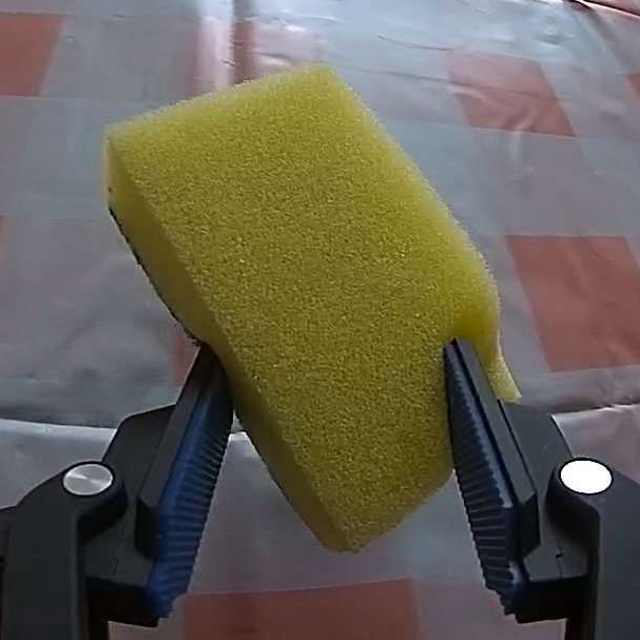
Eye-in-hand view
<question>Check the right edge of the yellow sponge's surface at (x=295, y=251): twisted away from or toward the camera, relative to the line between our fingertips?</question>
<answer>Away</answer>
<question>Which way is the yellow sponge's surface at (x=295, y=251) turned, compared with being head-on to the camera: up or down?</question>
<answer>Up</answer>
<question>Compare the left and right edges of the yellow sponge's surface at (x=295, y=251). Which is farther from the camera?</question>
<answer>Right</answer>
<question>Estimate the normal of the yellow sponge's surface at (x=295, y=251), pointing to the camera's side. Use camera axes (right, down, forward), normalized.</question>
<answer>(0.29, -0.33, -0.90)</answer>
